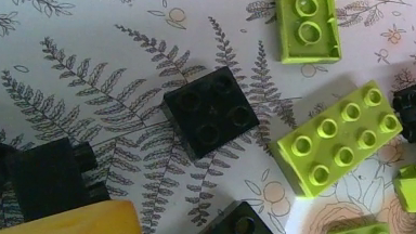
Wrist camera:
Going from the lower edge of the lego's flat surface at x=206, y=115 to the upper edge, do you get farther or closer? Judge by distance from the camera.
farther
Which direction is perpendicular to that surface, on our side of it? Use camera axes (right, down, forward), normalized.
(0.13, -0.17, -0.98)
